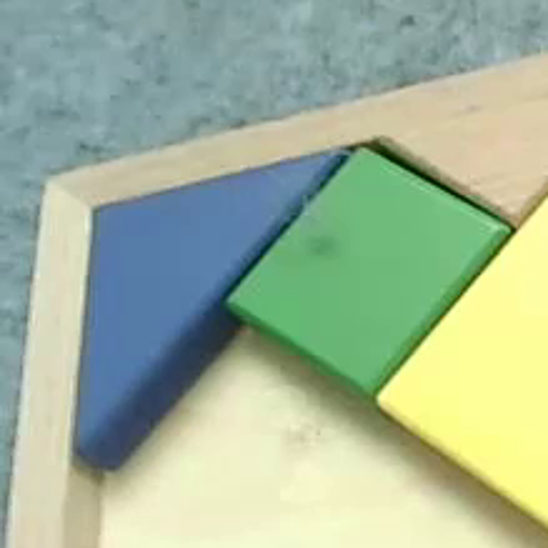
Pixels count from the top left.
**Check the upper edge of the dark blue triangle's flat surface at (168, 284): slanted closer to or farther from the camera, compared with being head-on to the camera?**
farther

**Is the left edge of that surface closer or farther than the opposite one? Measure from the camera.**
farther

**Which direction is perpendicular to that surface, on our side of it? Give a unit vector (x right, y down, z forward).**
[-0.54, -0.49, -0.69]

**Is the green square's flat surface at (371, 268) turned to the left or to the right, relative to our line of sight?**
left

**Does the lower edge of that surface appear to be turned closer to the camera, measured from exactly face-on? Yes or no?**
yes

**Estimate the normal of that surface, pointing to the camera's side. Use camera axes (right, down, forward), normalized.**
[-0.54, -0.49, -0.69]

